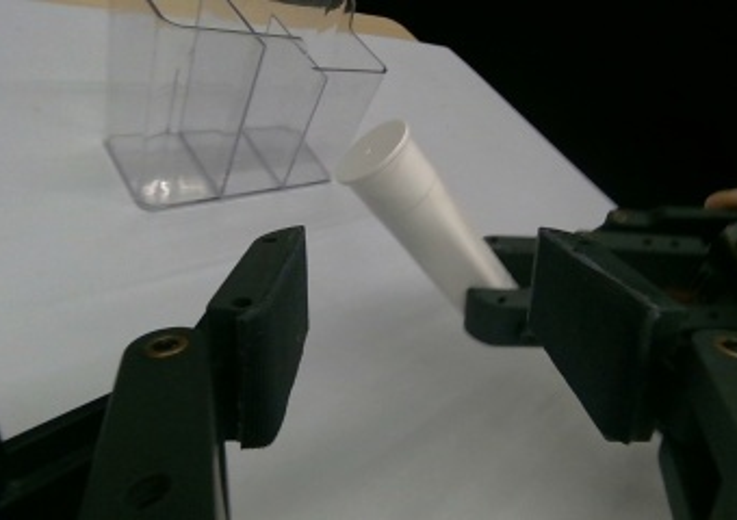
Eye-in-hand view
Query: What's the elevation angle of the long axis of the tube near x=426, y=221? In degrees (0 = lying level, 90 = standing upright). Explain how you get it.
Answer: Ends: upper x=360, y=137; lower x=492, y=304
Axis, lower to upper (right, down, forward): x=-0.58, y=-0.60, z=-0.56
Up: x=0.40, y=-0.62, z=-0.68
Result: 31°
